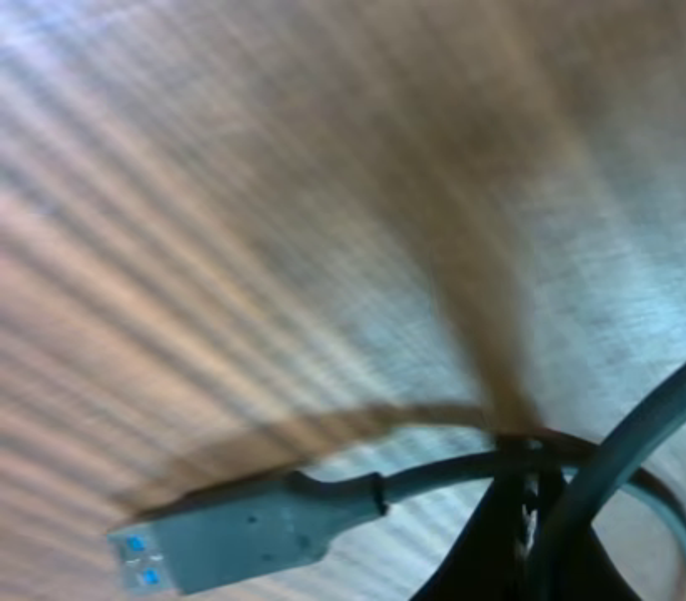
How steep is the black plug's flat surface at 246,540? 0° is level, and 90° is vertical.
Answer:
17°
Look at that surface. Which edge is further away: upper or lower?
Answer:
lower
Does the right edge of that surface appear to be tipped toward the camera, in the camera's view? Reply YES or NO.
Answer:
YES
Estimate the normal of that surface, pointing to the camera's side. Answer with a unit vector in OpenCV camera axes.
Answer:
[-0.30, 0.37, -0.88]
